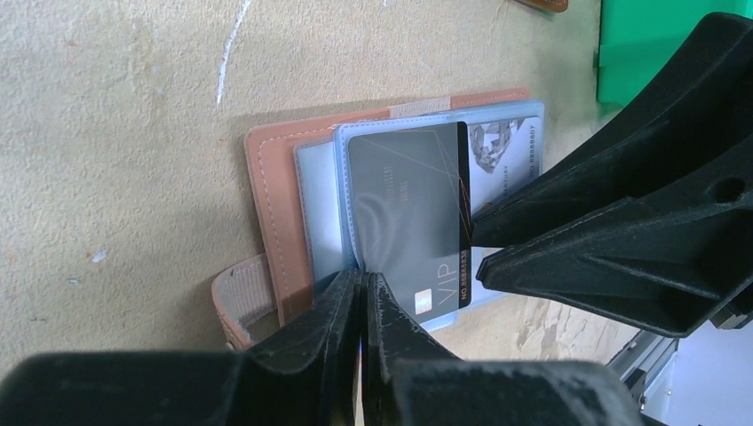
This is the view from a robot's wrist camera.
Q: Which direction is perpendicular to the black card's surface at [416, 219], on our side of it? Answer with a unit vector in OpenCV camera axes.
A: x=0.51, y=0.17, z=-0.84
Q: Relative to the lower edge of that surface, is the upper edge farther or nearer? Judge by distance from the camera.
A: nearer
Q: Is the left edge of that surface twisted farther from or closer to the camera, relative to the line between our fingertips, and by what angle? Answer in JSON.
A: {"direction": "closer", "degrees": 31}
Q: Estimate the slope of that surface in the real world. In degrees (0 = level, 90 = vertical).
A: 9°
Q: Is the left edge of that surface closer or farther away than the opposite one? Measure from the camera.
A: closer
